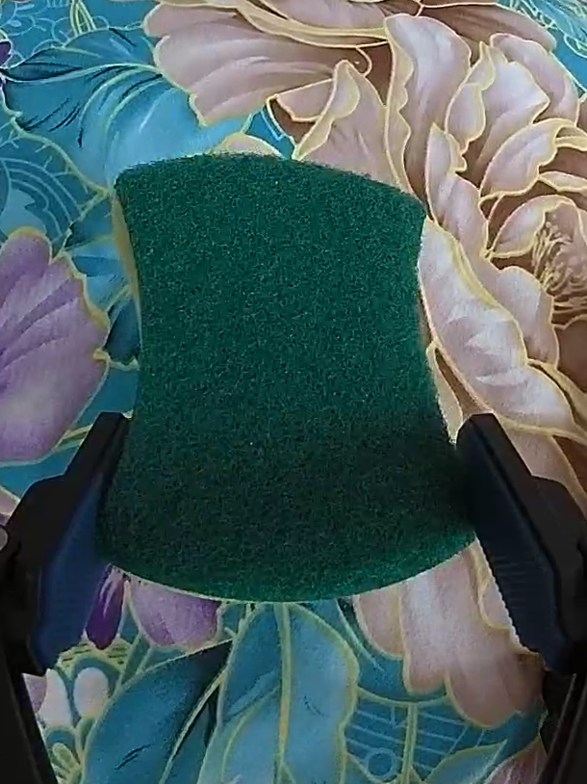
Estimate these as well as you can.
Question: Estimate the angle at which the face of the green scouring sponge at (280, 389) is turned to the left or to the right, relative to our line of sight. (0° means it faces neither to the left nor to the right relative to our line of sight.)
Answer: Right by 6 degrees.

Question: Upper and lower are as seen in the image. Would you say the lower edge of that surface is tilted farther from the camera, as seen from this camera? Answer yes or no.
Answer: No.

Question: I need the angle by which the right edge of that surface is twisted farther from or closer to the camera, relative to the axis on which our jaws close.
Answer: Farther by 6 degrees.

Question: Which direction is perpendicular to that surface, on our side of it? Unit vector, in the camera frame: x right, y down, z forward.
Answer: x=0.12, y=-0.37, z=-0.92

